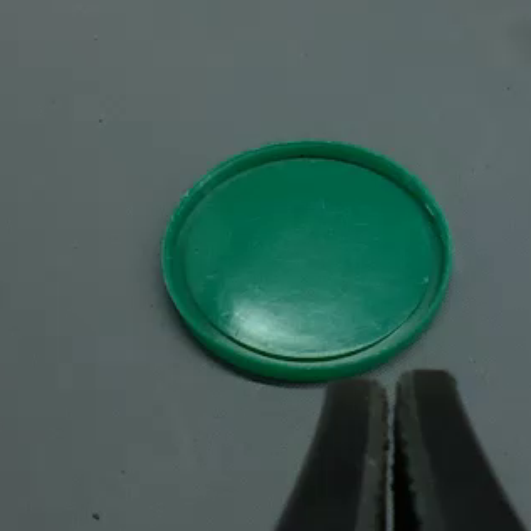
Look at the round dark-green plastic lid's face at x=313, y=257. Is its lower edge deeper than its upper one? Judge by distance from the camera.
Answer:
no
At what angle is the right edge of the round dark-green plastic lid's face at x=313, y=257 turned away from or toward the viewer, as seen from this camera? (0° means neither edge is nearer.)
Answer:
toward the viewer by 2 degrees
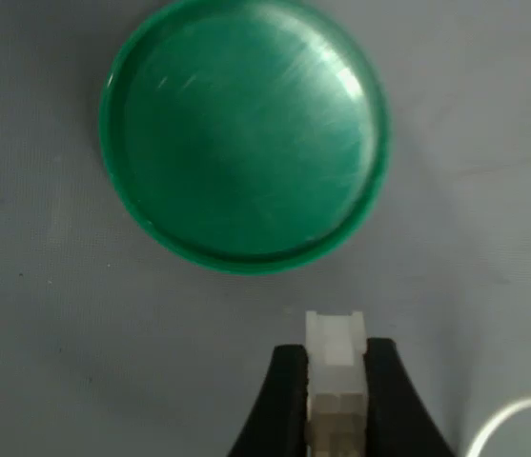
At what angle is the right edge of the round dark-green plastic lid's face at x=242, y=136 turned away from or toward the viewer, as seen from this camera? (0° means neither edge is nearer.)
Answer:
toward the viewer by 5 degrees
